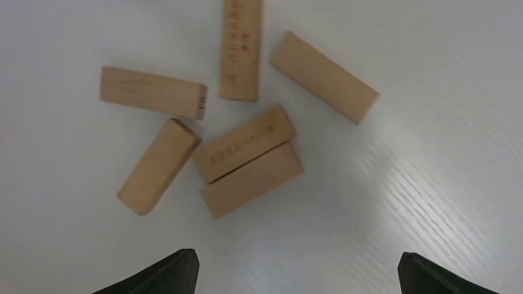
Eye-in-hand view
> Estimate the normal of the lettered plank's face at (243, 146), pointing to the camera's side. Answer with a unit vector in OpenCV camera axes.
x=-0.20, y=0.01, z=-0.98
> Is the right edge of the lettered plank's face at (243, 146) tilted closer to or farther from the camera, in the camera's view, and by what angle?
14 deg closer
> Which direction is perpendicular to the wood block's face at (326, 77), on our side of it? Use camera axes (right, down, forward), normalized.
x=-0.21, y=0.00, z=-0.98
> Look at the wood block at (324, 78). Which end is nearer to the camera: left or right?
right
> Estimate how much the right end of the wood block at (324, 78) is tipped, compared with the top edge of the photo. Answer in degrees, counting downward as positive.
35
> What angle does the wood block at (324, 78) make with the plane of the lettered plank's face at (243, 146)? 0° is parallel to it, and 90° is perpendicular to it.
1 deg
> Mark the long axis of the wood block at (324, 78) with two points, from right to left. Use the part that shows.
(369, 110) and (277, 45)
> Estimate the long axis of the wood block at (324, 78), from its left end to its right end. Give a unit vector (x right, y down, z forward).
x=0.81, y=0.56, z=-0.18
